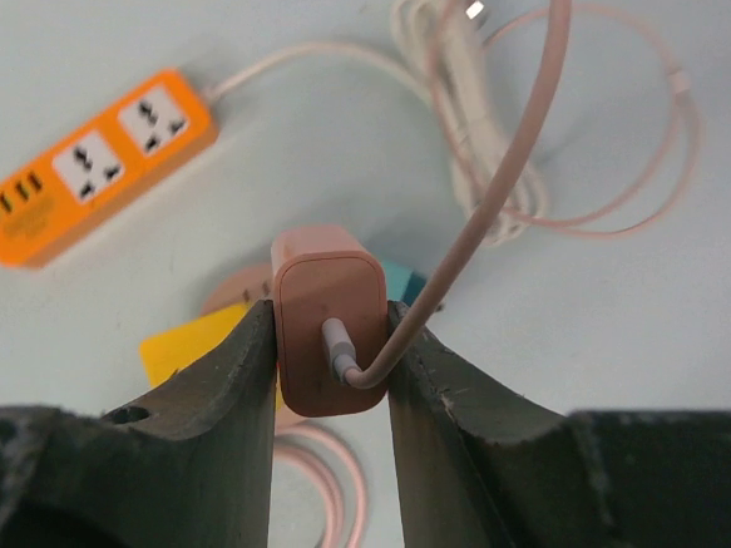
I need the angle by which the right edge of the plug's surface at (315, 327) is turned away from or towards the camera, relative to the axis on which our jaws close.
Away by 8 deg

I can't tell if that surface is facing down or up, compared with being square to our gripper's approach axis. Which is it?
Up

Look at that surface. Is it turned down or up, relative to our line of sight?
Down

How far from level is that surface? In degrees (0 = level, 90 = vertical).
14 deg

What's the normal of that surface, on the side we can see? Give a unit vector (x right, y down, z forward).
x=0.19, y=0.18, z=-0.97

